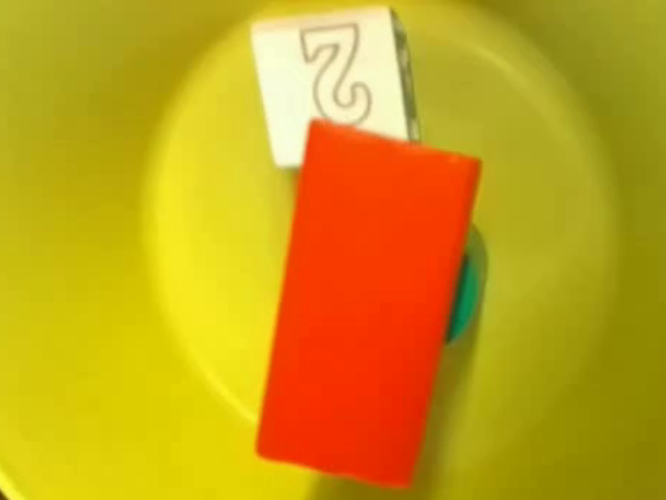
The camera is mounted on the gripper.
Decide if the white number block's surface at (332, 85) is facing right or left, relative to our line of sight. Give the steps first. Normal (right, down, forward): x=-0.17, y=0.02, z=-0.99
Result: left
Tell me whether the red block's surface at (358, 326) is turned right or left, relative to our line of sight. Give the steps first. Normal (right, down, forward): x=-0.18, y=0.08, z=-0.98
Result: left
